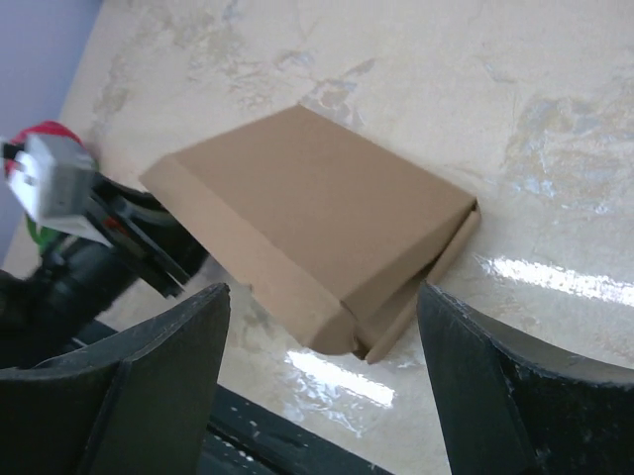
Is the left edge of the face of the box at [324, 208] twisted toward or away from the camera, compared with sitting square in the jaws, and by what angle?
toward the camera by 3 deg
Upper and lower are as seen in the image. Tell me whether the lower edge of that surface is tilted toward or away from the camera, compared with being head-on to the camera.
toward the camera
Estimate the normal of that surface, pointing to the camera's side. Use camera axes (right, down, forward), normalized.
(0.05, -0.74, -0.67)
